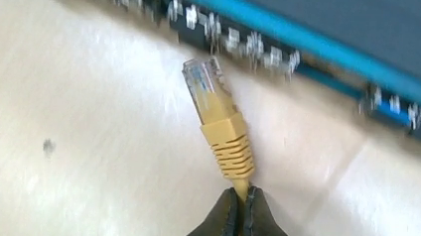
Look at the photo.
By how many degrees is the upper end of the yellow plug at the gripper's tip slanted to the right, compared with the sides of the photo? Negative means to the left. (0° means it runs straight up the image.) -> -20
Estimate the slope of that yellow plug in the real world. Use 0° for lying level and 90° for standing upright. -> 11 deg
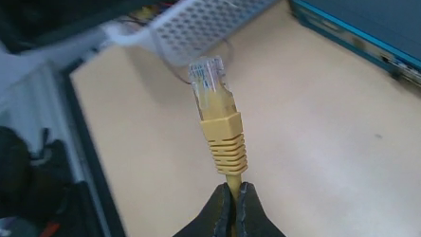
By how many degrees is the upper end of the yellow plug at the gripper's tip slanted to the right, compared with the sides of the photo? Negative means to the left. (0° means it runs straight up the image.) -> -14
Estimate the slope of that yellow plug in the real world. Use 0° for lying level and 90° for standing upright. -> 41 deg
